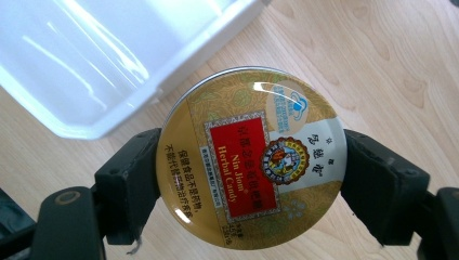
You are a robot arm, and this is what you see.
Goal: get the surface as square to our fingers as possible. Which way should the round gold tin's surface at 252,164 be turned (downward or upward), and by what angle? turn it 8° down
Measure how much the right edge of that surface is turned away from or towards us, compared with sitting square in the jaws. 3° away
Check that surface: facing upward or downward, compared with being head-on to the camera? down
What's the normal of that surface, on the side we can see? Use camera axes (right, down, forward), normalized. [0.06, 0.18, -0.98]
